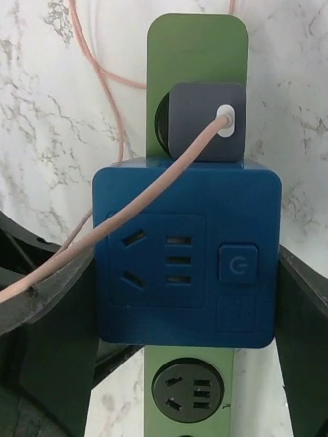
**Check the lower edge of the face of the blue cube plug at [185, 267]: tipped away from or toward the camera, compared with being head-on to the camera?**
Away.

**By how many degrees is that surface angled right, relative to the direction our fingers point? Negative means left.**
-7

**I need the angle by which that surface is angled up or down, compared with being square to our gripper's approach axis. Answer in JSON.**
{"direction": "up", "degrees": 44}

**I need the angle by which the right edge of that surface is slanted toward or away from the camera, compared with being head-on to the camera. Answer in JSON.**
{"direction": "toward", "degrees": 6}

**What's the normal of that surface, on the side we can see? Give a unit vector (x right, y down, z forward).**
(-0.15, 0.14, -0.98)

